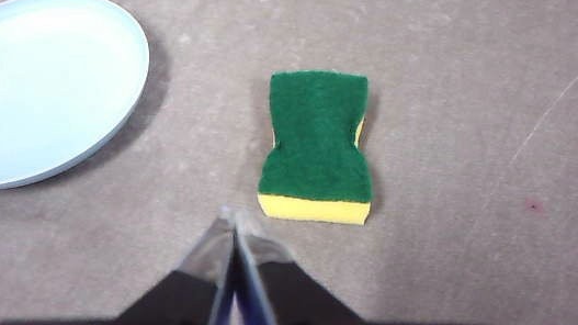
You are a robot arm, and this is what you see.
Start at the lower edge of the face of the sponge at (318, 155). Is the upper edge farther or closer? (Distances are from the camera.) Farther.
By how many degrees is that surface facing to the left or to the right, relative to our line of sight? 3 deg to the right.
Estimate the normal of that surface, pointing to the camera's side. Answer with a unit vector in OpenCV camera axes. [-0.01, -0.52, -0.85]
